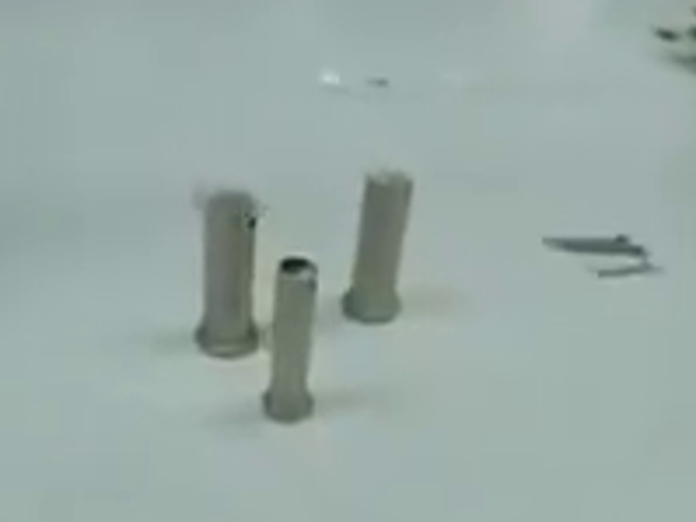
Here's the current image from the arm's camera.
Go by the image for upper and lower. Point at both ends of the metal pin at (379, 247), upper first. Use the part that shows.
(390, 171) and (368, 322)
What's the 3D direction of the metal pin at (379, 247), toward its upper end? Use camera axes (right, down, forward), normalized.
x=0.11, y=-0.84, z=-0.53
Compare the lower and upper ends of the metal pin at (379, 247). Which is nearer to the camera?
the upper end
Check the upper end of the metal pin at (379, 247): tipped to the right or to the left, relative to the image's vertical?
to the right
